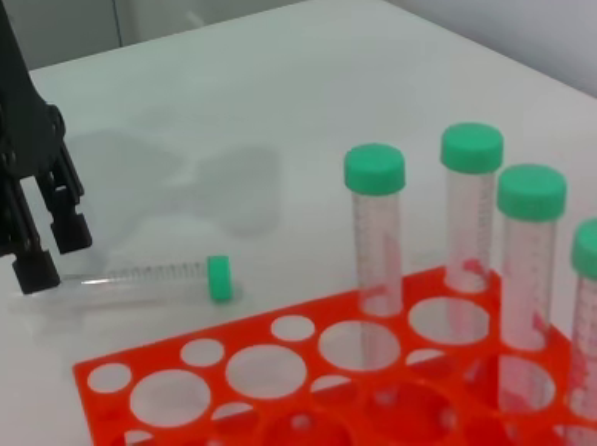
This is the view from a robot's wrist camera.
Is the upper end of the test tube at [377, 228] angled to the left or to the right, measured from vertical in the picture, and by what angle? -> 3° left
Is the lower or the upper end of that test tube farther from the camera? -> Lower
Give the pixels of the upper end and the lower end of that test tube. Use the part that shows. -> [373, 144] and [382, 315]
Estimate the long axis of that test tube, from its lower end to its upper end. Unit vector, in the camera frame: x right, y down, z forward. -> [-0.07, -0.74, -0.67]
